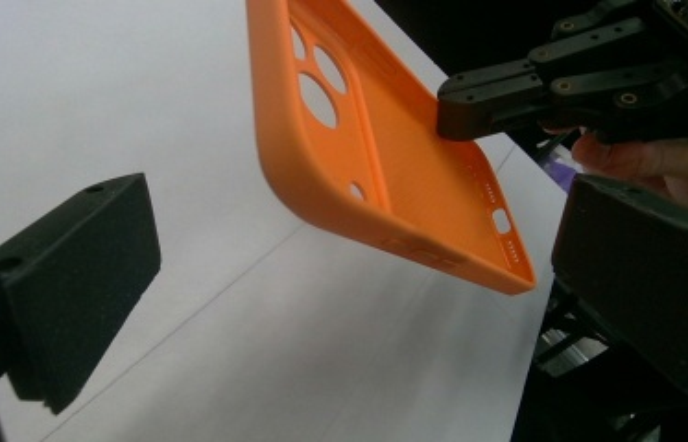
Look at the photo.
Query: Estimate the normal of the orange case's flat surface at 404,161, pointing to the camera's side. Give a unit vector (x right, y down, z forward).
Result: (0.77, -0.35, -0.54)
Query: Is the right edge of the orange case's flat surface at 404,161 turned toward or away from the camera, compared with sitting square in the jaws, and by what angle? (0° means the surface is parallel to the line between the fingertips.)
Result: Away by 49 degrees
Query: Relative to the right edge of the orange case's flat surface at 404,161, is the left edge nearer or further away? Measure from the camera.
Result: Nearer
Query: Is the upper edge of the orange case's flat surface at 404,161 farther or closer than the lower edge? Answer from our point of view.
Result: Farther
